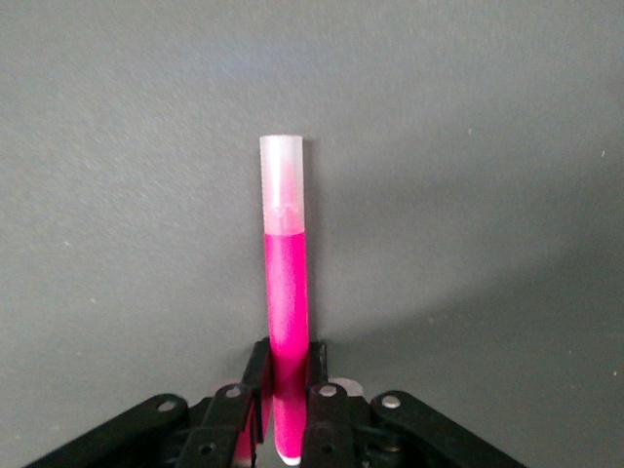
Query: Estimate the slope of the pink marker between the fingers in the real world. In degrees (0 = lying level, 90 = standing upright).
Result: 6 deg
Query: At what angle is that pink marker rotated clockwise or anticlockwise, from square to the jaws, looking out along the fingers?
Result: 0 deg
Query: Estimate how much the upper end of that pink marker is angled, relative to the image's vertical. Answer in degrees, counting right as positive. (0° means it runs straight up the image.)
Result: -2
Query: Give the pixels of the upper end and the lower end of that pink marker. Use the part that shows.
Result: column 283, row 135 and column 292, row 464
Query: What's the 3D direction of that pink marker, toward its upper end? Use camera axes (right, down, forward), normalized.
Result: x=-0.02, y=-1.00, z=-0.07
